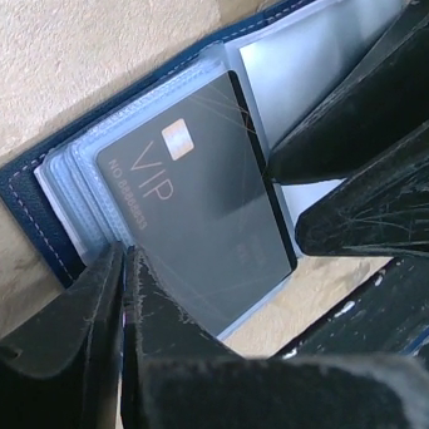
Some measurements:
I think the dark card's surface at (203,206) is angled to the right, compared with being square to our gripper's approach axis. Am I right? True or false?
true
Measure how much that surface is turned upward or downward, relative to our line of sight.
17° down
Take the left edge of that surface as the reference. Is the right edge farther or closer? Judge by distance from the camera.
farther
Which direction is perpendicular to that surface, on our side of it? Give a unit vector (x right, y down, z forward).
[0.60, 0.25, -0.76]
